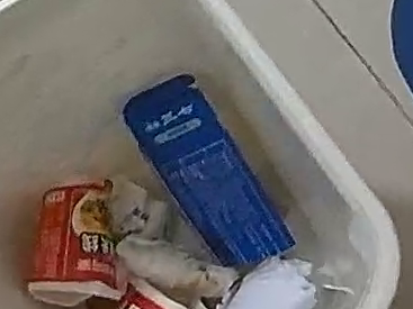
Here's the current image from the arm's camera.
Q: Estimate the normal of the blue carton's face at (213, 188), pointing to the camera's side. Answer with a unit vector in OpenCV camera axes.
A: (0.00, 0.43, -0.90)
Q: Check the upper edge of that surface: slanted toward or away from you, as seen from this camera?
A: toward
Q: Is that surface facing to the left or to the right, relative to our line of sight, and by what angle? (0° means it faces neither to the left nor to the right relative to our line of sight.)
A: 1 degree right
